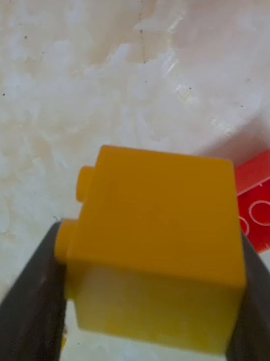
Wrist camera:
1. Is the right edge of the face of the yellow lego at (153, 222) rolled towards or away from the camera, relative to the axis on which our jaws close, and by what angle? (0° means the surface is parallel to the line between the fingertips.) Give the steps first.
Normal (right, down, forward): [0.03, -0.51, -0.86]
Line between the fingertips: [1.00, 0.01, -0.01]
Result: 2° away
